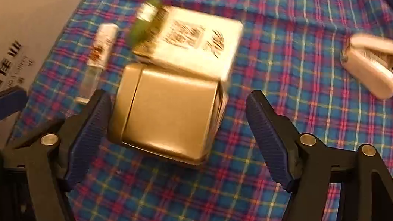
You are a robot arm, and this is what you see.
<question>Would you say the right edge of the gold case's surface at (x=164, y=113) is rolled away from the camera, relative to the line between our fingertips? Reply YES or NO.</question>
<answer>NO</answer>
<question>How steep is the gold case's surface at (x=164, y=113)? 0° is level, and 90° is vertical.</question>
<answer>7 degrees</answer>
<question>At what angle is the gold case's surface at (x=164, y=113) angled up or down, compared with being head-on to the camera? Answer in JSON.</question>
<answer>{"direction": "up", "degrees": 9}</answer>
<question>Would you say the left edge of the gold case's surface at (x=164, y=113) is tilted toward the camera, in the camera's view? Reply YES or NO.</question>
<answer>NO</answer>
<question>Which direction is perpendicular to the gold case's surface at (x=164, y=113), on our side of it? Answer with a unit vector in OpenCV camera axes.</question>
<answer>[-0.14, -0.16, -0.98]</answer>
